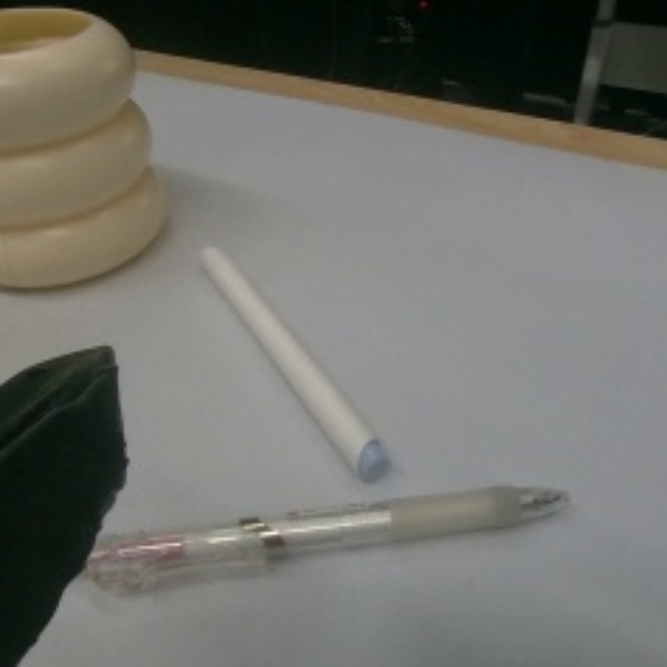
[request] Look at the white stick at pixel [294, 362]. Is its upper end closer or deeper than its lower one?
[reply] Deeper.
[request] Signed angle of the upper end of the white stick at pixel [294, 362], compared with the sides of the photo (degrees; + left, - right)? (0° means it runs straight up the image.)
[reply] 38
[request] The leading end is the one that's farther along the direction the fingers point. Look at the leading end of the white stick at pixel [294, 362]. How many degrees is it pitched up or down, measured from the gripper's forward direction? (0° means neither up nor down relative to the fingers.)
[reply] 22 degrees up.
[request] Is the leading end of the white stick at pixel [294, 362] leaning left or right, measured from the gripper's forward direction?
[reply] Left.
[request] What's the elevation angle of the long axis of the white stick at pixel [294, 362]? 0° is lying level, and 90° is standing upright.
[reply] 0 degrees.
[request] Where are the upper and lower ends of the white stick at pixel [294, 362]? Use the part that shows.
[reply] [206, 249] and [382, 473]
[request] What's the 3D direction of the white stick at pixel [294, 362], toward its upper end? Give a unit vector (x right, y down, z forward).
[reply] [-0.49, -0.55, 0.68]
